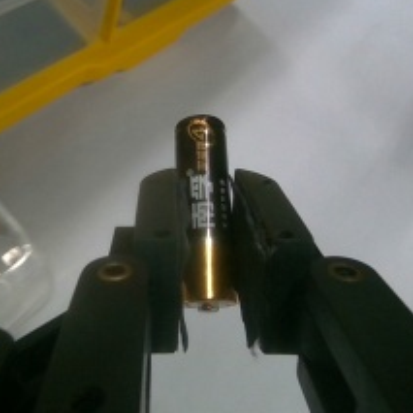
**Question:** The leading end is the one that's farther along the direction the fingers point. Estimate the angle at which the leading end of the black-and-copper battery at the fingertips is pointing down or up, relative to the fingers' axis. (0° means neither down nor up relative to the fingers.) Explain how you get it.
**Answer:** Ends: upper (201, 115); lower (213, 311)
Axis, lower to upper (right, down, forward): (-0.05, -0.97, 0.22)
Fingers: (-0.09, -0.36, 0.93)
Result: 56 deg up

